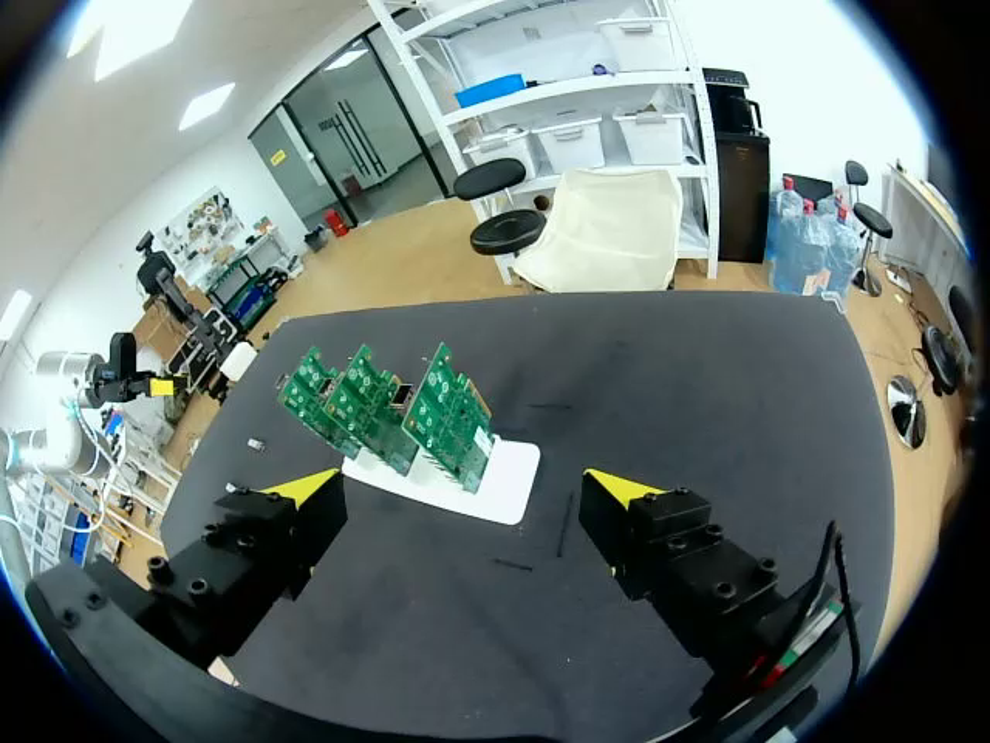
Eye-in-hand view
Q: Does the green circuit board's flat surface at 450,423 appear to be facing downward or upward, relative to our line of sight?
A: downward
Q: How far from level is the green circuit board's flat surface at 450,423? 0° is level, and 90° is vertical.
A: 88 degrees
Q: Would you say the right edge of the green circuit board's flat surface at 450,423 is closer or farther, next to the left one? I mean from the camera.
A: farther
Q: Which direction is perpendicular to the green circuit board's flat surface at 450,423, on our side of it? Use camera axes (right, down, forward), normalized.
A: (0.89, 0.11, -0.45)
